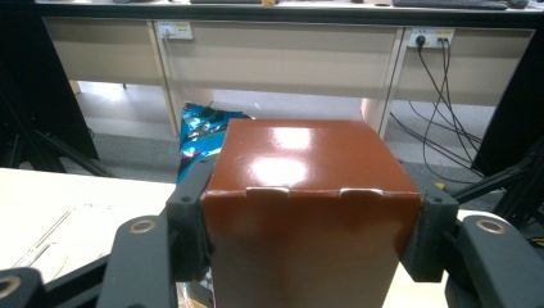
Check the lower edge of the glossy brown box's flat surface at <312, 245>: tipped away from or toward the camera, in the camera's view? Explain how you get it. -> Normal (right, down, forward): [0.01, 0.46, -0.89]
Result: Away from the camera
